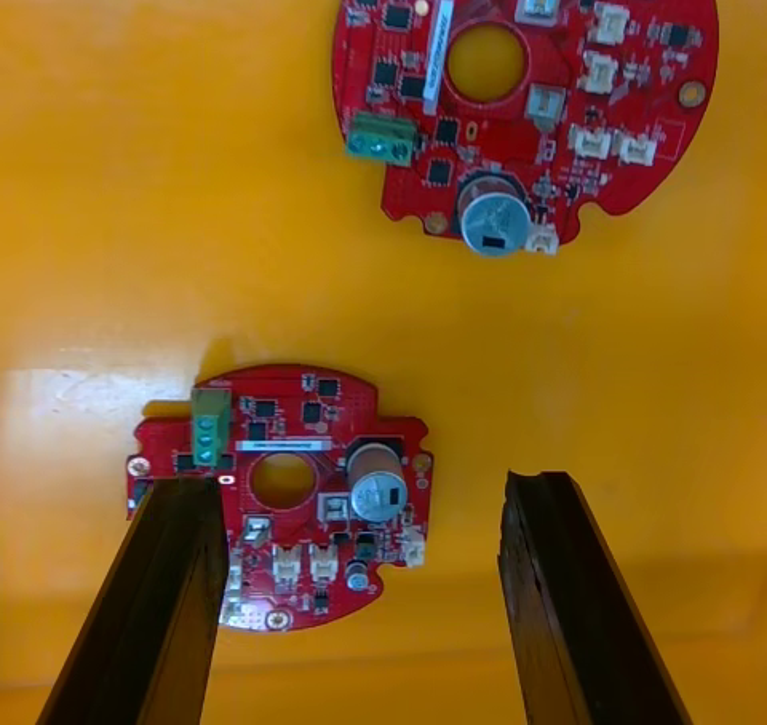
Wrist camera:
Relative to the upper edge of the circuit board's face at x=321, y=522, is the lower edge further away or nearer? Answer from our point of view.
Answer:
further away
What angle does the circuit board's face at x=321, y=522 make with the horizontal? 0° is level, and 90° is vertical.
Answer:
8°
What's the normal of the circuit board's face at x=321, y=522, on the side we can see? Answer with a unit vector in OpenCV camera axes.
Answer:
(0.12, 0.45, -0.89)
